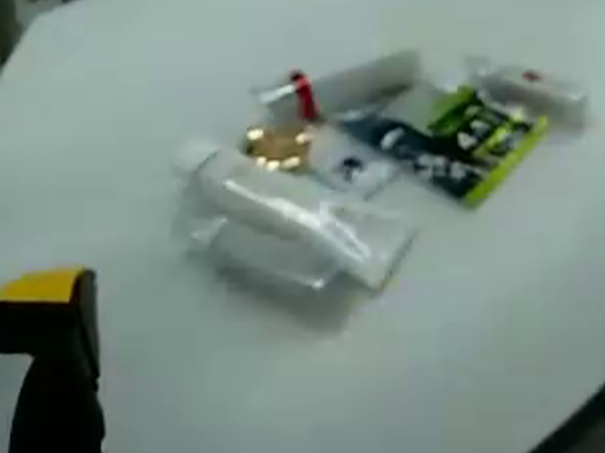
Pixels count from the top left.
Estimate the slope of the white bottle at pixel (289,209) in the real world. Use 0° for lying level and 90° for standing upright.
7°

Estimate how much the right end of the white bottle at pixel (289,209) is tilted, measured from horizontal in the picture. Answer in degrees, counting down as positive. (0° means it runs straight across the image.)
23

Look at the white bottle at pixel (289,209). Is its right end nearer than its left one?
yes

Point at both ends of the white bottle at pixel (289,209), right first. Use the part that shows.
(405,254) and (176,157)

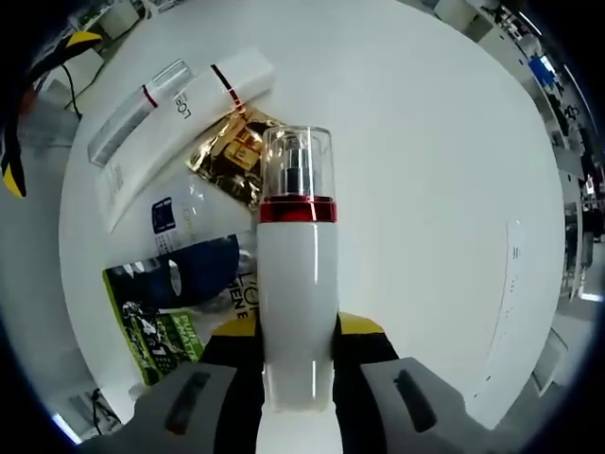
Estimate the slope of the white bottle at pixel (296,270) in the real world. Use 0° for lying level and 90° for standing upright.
3°

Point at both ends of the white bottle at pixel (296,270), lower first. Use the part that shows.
(298,411) and (295,126)

